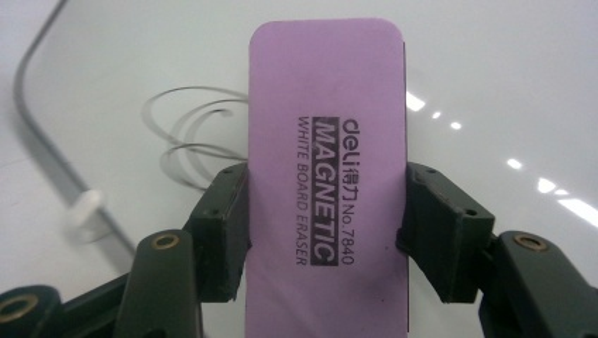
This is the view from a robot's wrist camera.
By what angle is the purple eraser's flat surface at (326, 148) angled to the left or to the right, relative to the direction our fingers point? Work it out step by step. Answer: Normal (right, down, forward): x=-0.04, y=0.05, z=-1.00
Fingers: x=-0.01, y=-0.31, z=0.95
Result: 3° to the left.
